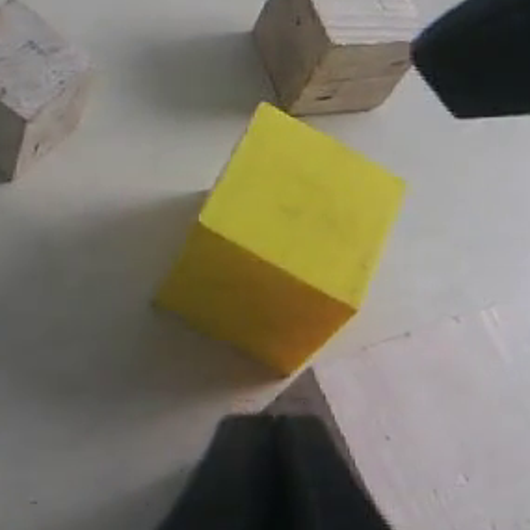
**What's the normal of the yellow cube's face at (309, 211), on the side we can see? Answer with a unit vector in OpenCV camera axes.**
(0.35, -0.45, -0.83)

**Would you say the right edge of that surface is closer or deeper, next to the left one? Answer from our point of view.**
Deeper

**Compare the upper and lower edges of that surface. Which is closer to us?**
The lower edge

